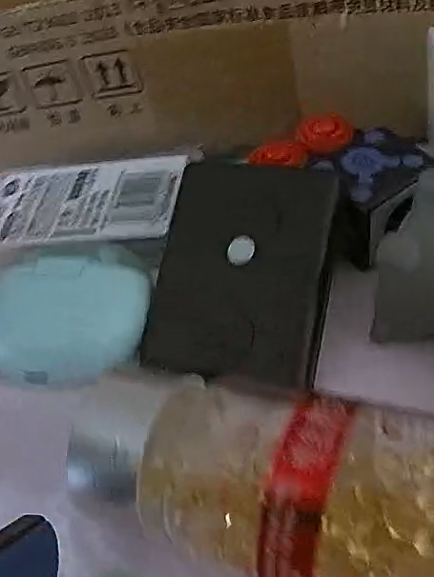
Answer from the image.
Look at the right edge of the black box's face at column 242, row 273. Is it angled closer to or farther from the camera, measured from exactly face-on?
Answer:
Closer.
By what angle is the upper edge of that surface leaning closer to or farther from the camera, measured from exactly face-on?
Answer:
Farther by 20°.
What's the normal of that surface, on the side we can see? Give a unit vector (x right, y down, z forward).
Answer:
x=-0.30, y=-0.31, z=-0.90
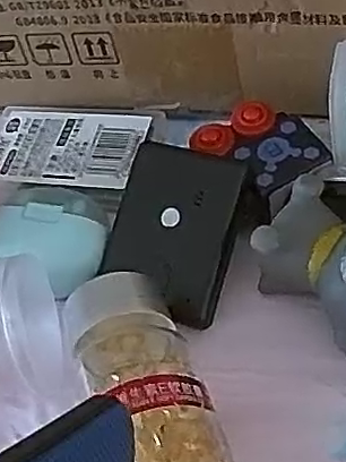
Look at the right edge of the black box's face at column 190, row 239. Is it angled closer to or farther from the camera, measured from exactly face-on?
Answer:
Closer.
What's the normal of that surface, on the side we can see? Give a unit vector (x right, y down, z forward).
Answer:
x=-0.36, y=-0.22, z=-0.90
